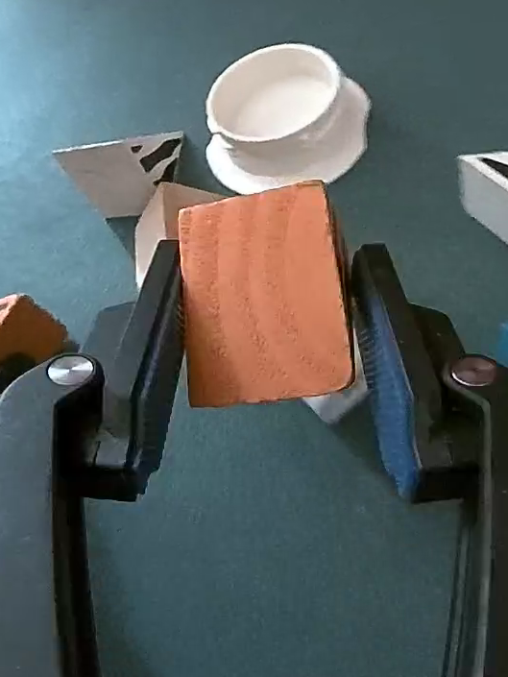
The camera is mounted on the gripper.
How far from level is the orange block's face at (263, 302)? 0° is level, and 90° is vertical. 11 degrees
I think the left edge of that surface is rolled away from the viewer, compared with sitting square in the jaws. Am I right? yes
